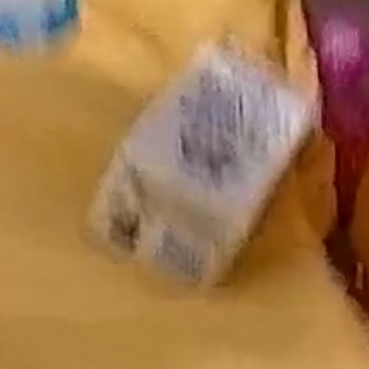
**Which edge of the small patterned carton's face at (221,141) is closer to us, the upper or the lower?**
The lower edge.

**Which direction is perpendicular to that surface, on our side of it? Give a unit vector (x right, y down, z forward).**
x=0.34, y=-0.74, z=-0.59

